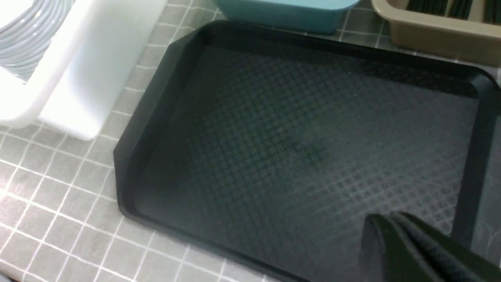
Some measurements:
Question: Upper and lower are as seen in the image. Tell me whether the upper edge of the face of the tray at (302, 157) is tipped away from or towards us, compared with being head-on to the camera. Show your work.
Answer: Normal (right, down, forward): [-0.21, -0.38, -0.90]
Result: away

